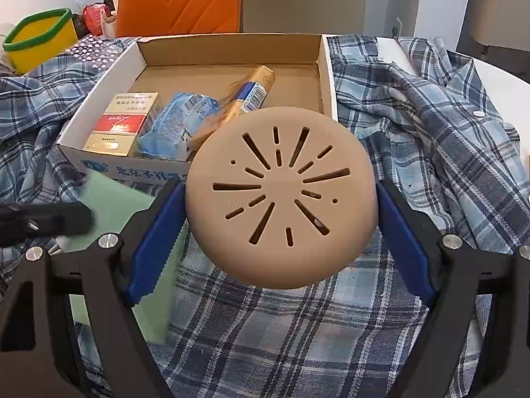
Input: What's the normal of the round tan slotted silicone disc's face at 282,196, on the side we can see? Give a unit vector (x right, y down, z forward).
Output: x=-0.07, y=-0.36, z=-0.93
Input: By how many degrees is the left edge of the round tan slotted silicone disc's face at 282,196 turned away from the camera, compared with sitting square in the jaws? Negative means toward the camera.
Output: 2
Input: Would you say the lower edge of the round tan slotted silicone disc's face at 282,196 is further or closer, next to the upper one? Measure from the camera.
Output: Closer
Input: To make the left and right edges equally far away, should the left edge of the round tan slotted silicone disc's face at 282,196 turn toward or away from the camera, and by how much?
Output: Turn it toward the camera by 1°
